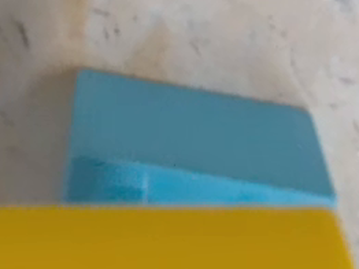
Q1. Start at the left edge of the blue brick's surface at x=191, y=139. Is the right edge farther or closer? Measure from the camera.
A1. Farther.

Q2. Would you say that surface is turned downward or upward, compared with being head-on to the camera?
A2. Up.

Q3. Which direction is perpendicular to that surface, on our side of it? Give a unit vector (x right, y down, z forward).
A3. [0.21, -0.78, -0.58]

